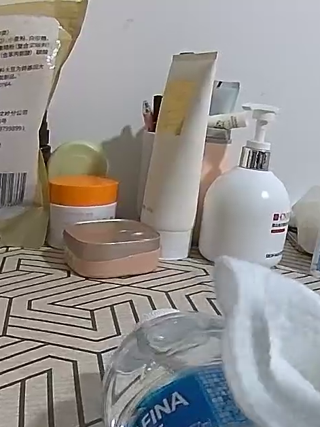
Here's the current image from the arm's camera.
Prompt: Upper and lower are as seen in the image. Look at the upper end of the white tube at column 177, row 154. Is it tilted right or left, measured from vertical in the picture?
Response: Right.

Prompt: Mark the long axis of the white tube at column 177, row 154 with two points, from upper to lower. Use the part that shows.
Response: column 195, row 50 and column 162, row 259

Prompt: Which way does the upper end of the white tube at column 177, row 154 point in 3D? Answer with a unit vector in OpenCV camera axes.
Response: (0.11, -0.99, -0.13)

